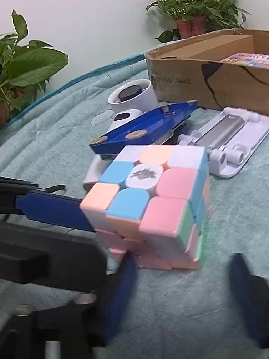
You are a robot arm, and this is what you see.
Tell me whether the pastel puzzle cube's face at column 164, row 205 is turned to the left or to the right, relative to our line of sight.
to the left
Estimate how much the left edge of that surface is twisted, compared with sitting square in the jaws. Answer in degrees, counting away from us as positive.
8
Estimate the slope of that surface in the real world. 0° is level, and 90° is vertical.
3°
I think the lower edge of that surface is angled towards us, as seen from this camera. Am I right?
yes
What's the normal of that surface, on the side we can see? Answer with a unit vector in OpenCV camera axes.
[-0.29, -0.70, -0.65]
